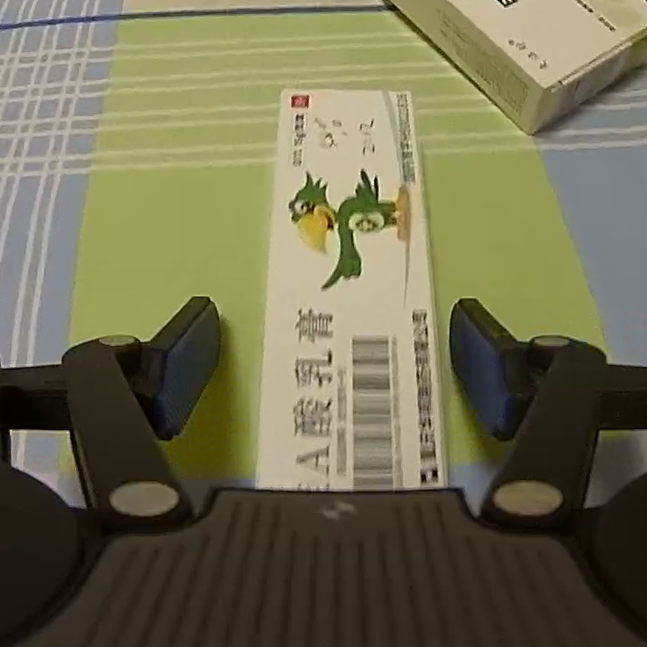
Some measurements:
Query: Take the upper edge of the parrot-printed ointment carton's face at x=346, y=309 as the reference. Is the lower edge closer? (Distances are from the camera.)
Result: Yes.
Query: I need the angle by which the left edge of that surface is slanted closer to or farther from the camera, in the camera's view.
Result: 2 degrees closer to the camera.
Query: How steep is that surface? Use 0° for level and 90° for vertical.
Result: 1 degree.
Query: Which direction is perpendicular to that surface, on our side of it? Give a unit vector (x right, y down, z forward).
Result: x=0.00, y=-0.40, z=-0.92
